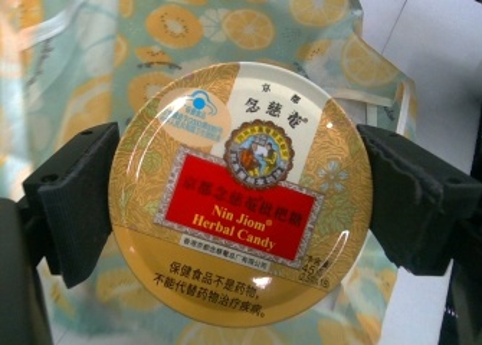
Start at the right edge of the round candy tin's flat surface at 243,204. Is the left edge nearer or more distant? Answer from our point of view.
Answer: nearer
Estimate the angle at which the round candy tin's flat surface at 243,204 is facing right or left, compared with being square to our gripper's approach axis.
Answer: right by 3°
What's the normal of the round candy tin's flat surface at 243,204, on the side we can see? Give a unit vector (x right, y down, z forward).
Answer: [0.14, 0.00, -0.99]
